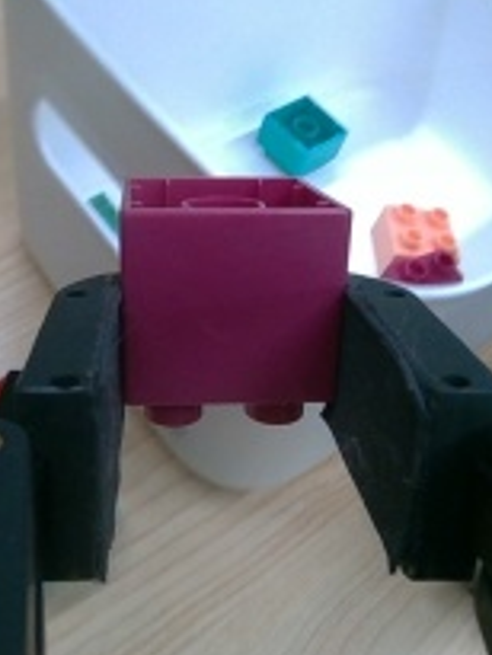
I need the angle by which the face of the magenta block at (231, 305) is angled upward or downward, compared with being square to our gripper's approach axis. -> up by 2 degrees
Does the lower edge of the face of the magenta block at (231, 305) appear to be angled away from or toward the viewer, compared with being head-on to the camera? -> away
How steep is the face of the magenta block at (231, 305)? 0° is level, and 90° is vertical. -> 50 degrees
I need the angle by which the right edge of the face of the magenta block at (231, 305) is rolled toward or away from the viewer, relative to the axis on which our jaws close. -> 0 degrees
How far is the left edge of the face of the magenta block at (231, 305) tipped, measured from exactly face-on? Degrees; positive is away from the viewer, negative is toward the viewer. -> -6
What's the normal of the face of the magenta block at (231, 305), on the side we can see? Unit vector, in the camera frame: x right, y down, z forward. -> (0.11, 0.31, -0.94)
